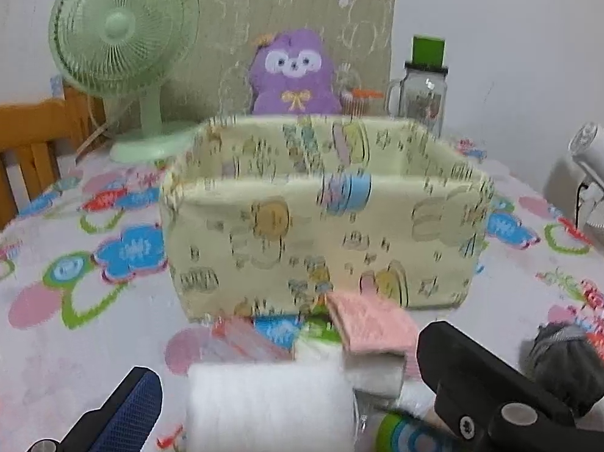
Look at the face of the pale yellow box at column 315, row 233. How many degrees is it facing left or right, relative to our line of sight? 8° right
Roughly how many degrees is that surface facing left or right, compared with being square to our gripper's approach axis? 6° right
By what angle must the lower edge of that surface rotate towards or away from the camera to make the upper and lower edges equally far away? turn it 33° towards the camera
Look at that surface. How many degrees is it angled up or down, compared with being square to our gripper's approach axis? 22° down
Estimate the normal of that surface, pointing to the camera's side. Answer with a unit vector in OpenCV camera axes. x=0.08, y=0.52, z=-0.85
